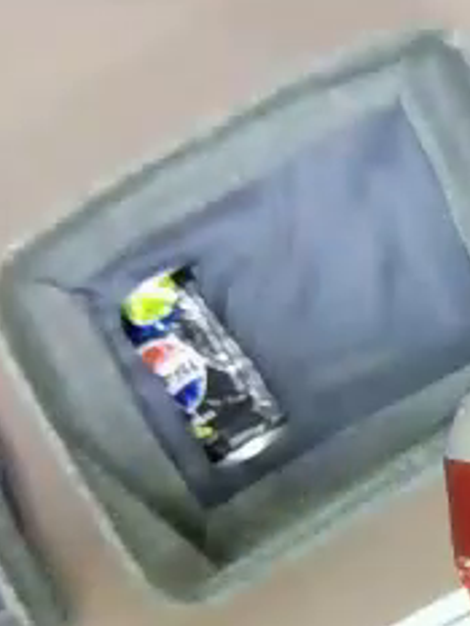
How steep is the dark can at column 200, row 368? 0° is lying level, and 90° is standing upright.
3°.

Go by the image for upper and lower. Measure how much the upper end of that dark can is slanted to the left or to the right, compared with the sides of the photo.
To the left by 33°.

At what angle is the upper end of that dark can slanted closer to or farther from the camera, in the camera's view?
Closer to the camera by 6°.

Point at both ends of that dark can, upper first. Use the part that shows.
column 144, row 279 and column 258, row 455

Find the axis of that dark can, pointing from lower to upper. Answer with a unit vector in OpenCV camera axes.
(-0.55, -0.83, -0.08)

